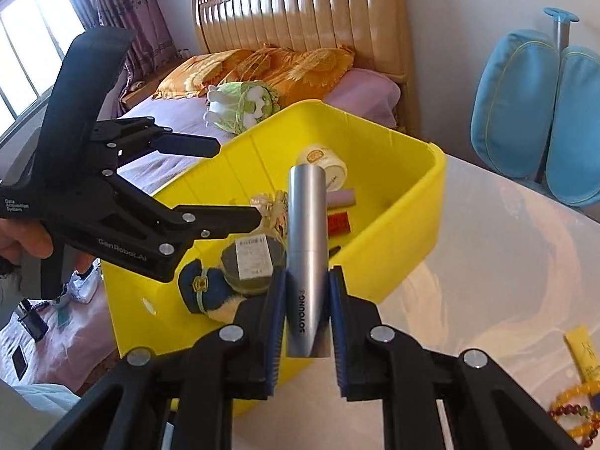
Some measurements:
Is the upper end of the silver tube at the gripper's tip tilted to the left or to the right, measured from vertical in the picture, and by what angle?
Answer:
Right by 2 deg
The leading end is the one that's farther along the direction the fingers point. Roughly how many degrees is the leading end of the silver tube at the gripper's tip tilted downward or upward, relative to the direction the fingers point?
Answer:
Up by 44 deg
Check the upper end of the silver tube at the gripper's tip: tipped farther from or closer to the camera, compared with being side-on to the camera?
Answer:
Farther
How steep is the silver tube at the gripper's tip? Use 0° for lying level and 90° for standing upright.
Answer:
12 deg
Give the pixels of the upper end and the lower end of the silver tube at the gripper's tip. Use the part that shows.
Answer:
[311, 162] and [305, 358]
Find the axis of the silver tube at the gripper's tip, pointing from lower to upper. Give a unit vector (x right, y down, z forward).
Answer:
[0.04, -0.89, 0.44]
